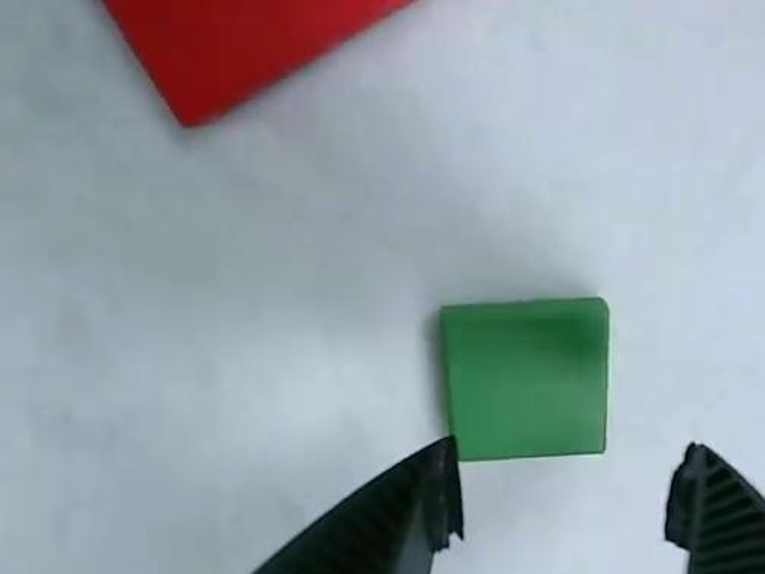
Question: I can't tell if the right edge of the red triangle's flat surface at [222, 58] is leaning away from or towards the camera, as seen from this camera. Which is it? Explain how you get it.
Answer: Normal (right, down, forward): (-0.10, 0.28, -0.95)
Result: towards the camera

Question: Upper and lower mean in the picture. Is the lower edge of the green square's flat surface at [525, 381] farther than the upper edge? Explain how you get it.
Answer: Normal (right, down, forward): (-0.13, 0.26, -0.96)
Result: yes

